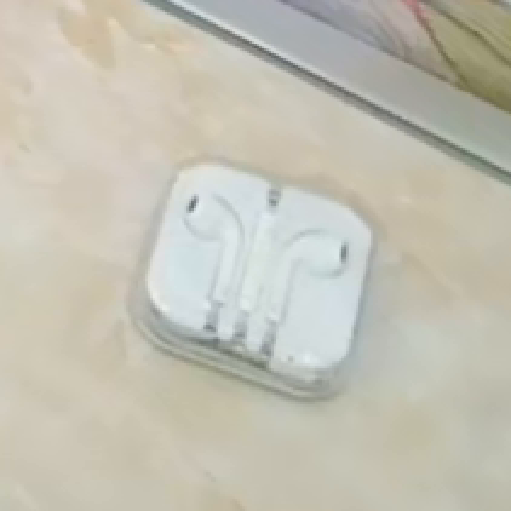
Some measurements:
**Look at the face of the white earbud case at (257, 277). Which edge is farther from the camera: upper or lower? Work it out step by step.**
Normal (right, down, forward): x=0.16, y=-0.51, z=-0.85
Result: Upper

